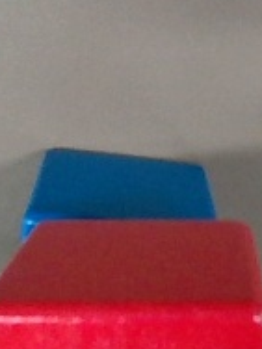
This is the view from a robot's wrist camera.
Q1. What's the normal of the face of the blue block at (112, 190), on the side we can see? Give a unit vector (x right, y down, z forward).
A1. [0.13, -0.89, -0.44]

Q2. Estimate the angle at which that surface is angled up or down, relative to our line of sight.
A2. up by 62°

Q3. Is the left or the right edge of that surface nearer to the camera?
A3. left

